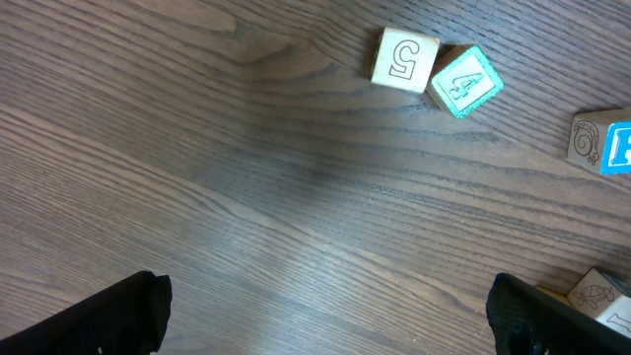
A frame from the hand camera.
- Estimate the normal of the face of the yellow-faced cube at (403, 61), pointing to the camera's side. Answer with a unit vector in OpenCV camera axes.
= [-0.11, 0.40, -0.91]
